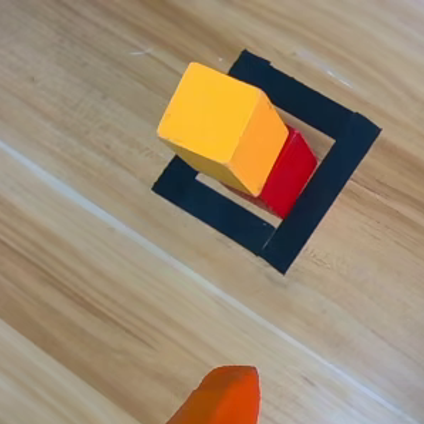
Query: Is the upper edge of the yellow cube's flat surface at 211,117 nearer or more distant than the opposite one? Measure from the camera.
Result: more distant
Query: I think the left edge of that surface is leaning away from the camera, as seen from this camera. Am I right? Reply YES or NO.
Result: YES
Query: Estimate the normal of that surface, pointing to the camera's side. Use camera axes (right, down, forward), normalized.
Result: (-0.42, -0.31, -0.85)
